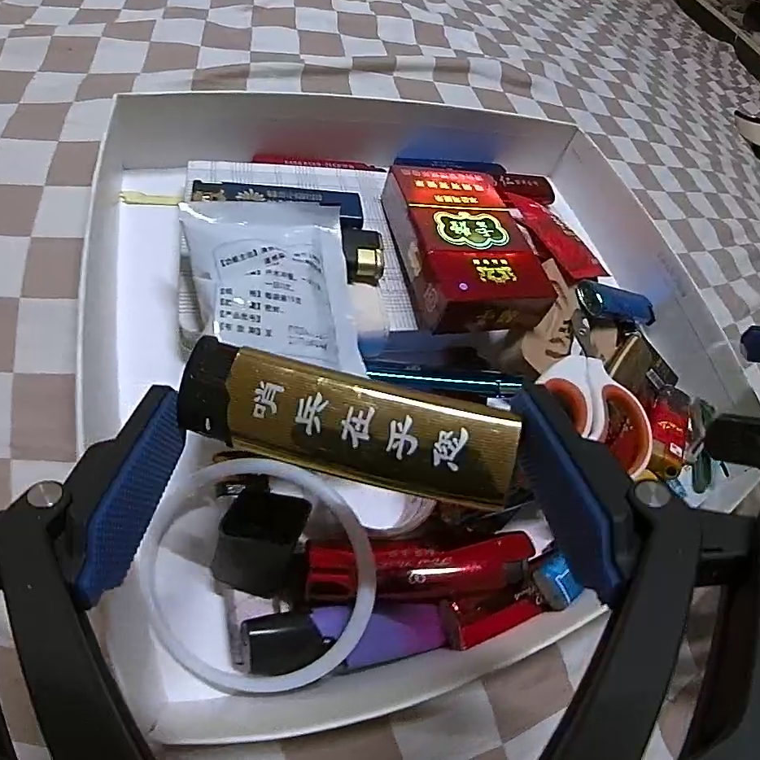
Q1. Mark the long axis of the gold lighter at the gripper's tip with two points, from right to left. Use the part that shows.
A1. (516, 463) and (182, 377)

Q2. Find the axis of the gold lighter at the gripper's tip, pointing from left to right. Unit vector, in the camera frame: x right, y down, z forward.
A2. x=0.97, y=0.24, z=-0.07

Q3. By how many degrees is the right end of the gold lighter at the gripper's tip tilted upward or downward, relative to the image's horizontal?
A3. down by 15°

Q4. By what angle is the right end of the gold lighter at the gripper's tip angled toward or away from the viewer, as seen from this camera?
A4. toward by 7°

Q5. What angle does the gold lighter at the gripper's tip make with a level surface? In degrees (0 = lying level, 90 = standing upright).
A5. 16°

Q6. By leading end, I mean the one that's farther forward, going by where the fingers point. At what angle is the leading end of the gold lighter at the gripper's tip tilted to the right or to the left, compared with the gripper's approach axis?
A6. left by 75°

